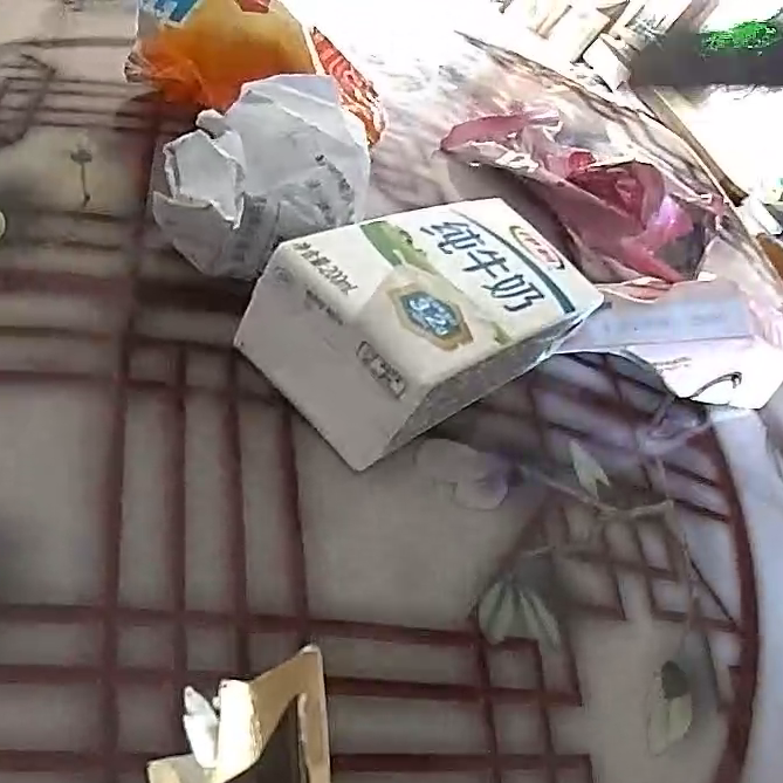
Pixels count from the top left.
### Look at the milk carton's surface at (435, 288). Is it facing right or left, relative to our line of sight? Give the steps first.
Normal (right, down, forward): [0.46, -0.61, -0.65]
Result: Right

